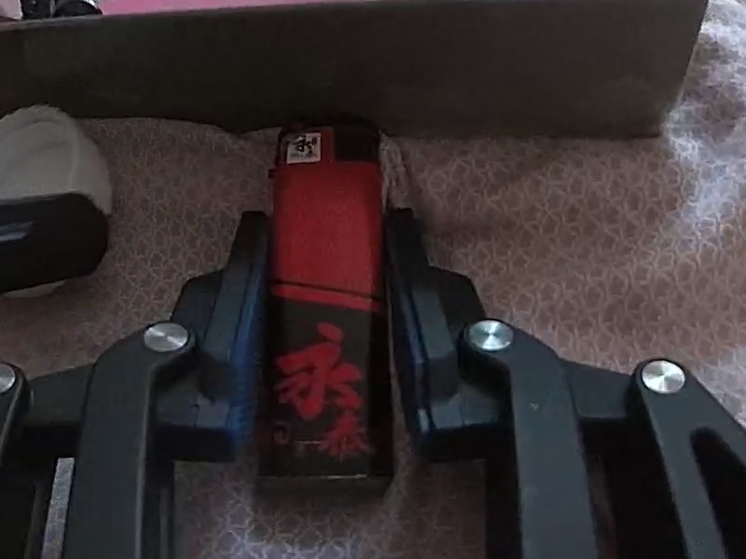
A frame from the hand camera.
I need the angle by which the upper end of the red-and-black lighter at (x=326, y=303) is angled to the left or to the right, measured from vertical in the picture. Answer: 0 degrees.
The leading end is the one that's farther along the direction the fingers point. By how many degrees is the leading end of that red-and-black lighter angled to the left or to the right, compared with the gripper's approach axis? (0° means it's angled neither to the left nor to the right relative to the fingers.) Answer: 0 degrees.
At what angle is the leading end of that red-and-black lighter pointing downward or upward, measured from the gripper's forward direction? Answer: 36 degrees upward.
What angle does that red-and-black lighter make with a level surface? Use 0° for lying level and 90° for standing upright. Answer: 3 degrees.
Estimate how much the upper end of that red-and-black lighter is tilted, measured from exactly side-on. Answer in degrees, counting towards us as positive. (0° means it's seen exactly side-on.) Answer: -19
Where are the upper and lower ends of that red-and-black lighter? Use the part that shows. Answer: (x=327, y=123) and (x=325, y=481)
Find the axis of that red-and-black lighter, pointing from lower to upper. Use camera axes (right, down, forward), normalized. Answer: x=-0.03, y=-0.94, z=0.34
